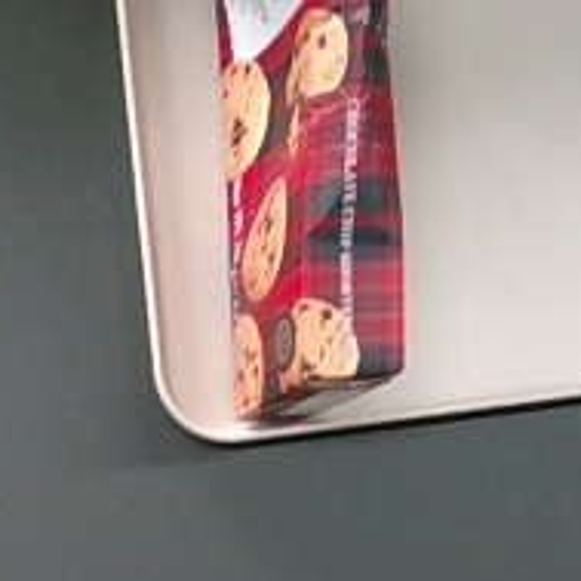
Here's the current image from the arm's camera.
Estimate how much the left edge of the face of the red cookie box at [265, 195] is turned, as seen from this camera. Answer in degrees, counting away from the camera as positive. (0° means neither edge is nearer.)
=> 65
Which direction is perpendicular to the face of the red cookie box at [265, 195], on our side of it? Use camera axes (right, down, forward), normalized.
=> x=-0.89, y=-0.06, z=-0.44
